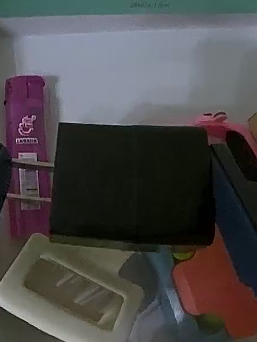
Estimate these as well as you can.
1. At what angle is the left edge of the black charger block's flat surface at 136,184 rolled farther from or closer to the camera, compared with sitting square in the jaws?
Closer by 4 degrees
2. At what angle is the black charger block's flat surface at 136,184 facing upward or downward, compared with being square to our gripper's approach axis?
Up by 39 degrees
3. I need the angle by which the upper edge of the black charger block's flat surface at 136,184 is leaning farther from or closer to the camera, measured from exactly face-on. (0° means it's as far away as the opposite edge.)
Farther by 3 degrees
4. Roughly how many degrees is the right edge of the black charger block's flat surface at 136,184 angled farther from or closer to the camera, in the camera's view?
Farther by 10 degrees
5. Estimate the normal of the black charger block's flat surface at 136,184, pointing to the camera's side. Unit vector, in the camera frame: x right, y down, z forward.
(0.15, -0.10, -0.98)
